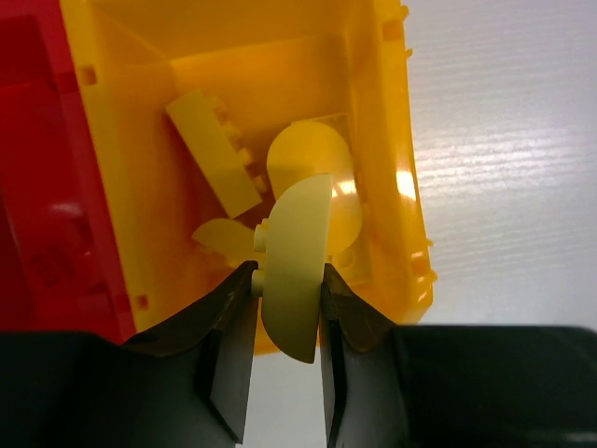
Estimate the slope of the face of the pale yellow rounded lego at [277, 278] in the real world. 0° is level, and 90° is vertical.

9°

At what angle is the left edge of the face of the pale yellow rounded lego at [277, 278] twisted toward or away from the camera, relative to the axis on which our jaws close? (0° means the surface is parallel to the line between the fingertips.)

4° away from the camera

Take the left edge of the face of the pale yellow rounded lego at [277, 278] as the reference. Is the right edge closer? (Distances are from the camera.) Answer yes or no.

Yes

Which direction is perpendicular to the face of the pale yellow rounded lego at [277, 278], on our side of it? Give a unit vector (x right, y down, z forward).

(-0.09, 0.04, -0.99)

